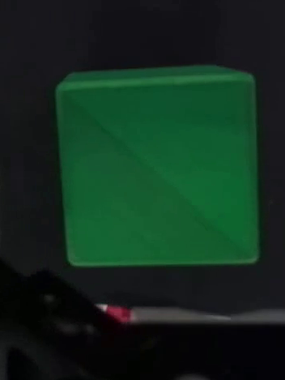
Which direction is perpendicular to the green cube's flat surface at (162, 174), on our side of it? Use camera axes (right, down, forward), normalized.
[0.02, 0.24, -0.97]
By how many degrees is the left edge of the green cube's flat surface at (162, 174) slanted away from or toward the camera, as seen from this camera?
3° toward the camera
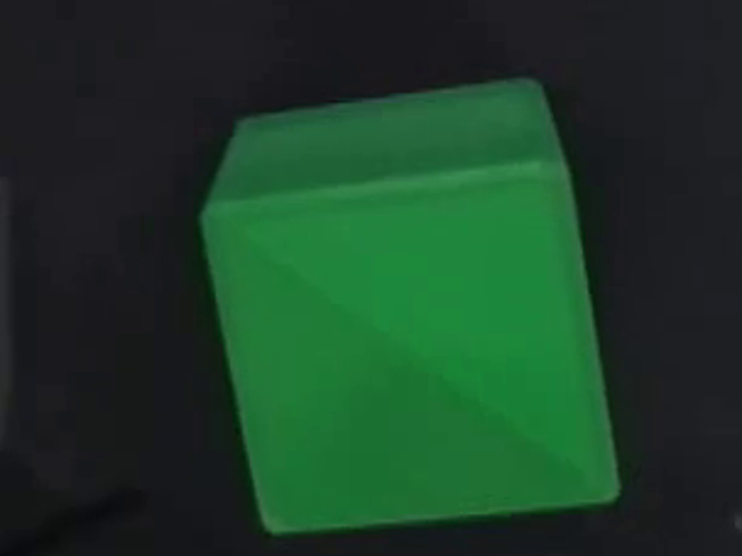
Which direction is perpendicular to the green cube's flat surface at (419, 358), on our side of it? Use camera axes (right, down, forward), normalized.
[-0.08, 0.32, -0.94]
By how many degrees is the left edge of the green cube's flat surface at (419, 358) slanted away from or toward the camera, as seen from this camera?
4° away from the camera
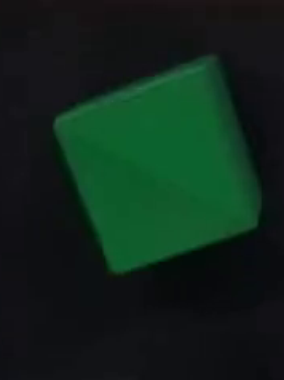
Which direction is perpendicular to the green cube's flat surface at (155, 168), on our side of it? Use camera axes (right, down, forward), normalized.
[-0.18, 0.20, -0.96]
